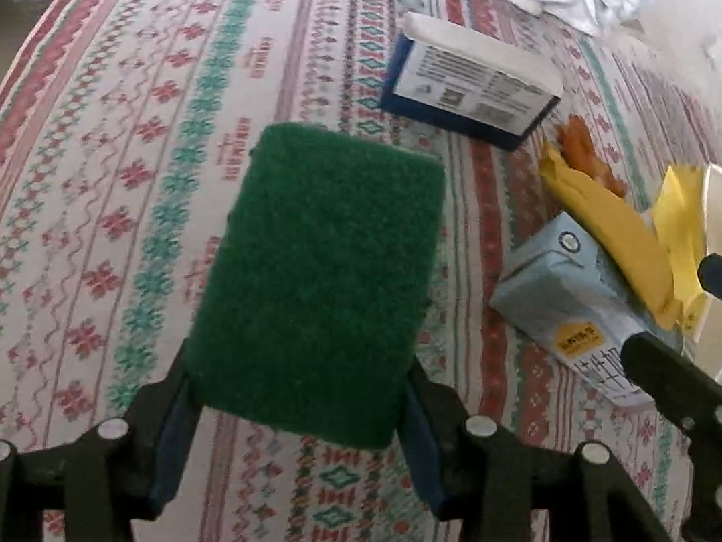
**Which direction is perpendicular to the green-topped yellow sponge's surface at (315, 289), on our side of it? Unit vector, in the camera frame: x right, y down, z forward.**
[0.14, -0.29, -0.95]

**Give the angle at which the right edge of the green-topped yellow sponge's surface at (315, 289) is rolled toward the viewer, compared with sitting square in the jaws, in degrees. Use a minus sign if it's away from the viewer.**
1

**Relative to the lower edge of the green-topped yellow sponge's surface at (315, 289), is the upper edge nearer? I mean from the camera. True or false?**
false

